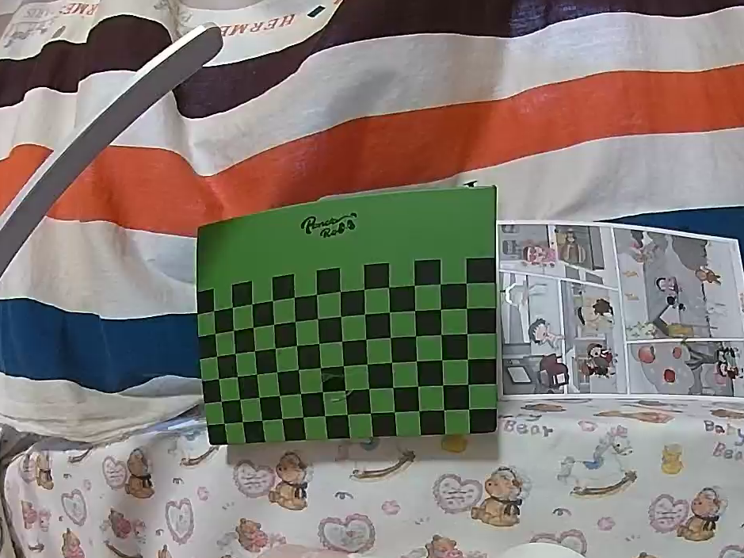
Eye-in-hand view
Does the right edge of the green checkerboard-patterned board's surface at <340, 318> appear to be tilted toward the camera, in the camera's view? yes
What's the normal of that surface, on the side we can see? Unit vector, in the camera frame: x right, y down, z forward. (-0.23, -0.07, -0.97)
